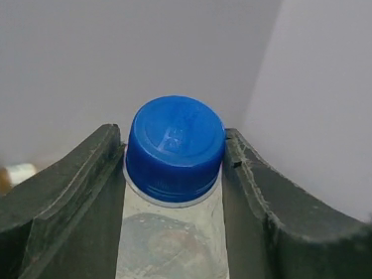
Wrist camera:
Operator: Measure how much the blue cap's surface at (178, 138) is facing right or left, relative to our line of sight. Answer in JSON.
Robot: {"direction": "right", "degrees": 8}
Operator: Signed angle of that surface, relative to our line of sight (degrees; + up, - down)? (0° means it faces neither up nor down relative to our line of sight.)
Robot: 40
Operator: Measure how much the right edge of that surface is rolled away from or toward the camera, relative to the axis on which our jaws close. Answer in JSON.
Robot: {"direction": "away", "degrees": 7}
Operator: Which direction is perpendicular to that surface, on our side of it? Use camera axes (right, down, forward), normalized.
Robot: x=0.12, y=-0.64, z=-0.76
